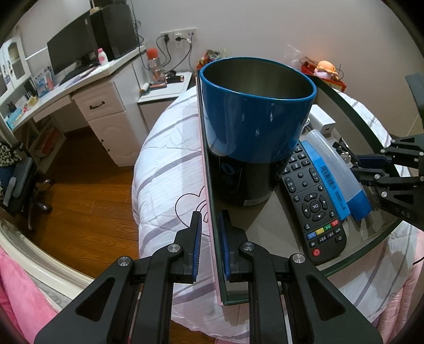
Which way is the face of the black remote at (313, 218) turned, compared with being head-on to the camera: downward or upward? Up
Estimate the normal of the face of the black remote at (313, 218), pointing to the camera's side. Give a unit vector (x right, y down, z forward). x=-0.08, y=-0.51, z=-0.86
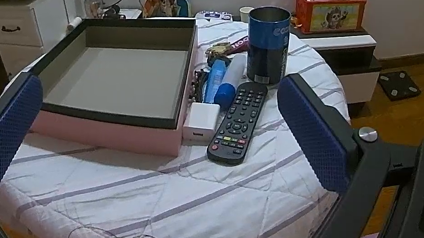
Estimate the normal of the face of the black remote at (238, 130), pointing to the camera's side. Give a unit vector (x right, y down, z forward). x=-0.03, y=-0.73, z=-0.68
